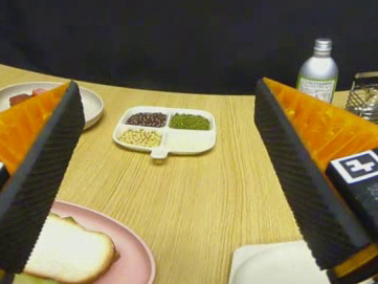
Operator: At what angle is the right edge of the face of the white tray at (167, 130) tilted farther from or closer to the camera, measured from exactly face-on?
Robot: farther from the camera by 2°
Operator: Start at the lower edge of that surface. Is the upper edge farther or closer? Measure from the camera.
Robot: farther
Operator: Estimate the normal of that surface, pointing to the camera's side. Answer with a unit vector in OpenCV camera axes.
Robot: [0.04, -0.79, -0.61]
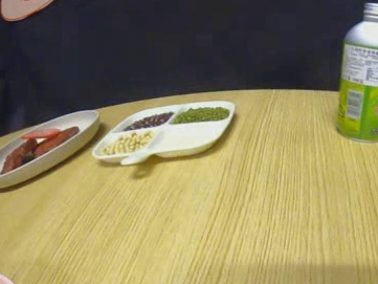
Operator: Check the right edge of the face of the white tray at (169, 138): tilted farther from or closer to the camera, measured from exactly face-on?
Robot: closer to the camera
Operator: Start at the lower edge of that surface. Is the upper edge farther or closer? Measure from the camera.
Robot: farther
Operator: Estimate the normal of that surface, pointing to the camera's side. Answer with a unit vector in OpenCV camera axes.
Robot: [-0.22, -0.87, -0.44]
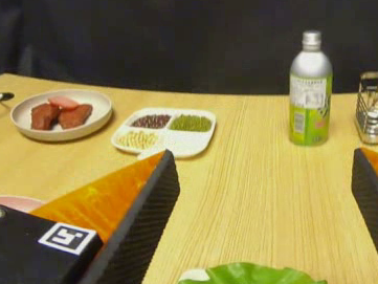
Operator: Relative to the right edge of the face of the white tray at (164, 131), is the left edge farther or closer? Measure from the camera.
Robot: farther
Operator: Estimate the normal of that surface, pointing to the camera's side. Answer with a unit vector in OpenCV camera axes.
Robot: [-0.11, -0.82, -0.56]
